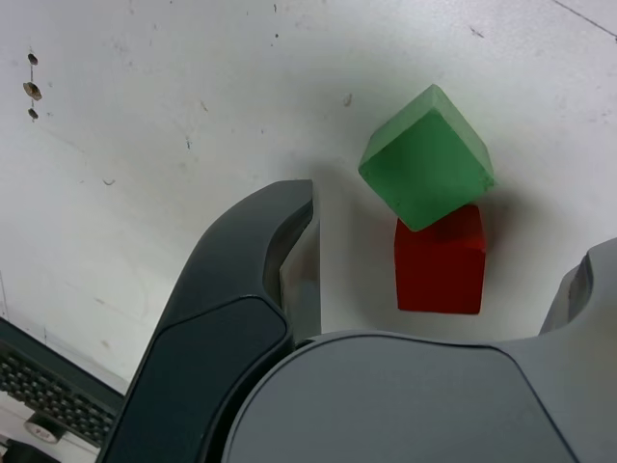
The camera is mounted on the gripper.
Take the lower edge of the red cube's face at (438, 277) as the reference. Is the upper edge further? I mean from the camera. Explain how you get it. Normal (right, down, forward): (-0.24, 0.50, -0.83)
Result: Nope.
